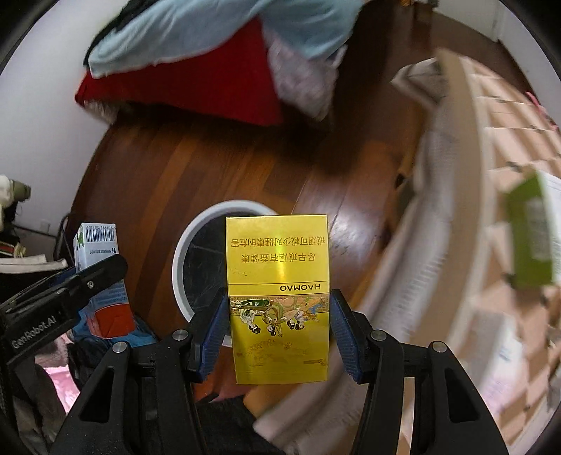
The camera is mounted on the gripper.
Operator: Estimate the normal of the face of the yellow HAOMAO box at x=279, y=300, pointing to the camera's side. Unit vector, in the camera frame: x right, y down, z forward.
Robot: [0.00, -0.13, -0.99]
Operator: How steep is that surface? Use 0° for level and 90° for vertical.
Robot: 15°
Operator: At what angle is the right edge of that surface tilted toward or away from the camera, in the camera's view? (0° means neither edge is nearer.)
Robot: 0°
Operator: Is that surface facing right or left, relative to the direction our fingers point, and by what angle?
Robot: 0°
